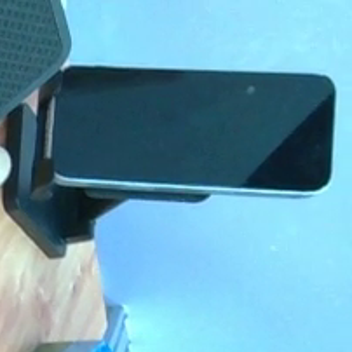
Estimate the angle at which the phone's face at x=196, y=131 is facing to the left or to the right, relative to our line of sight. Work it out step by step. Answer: Normal (right, down, forward): (0.41, -0.37, -0.83)
Result: To the right by 27°
